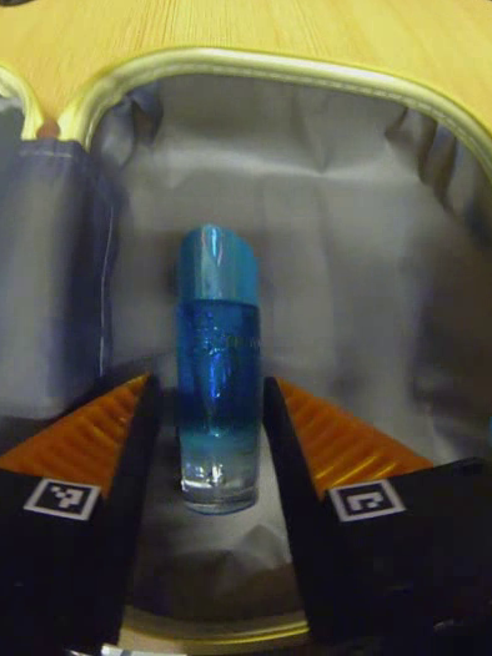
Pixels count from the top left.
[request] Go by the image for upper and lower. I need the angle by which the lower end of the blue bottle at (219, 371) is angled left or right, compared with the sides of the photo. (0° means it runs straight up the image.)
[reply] left by 1°
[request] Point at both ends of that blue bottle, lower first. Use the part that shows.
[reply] (215, 513) and (221, 226)
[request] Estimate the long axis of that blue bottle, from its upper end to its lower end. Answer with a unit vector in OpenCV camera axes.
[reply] x=0.00, y=0.99, z=-0.13
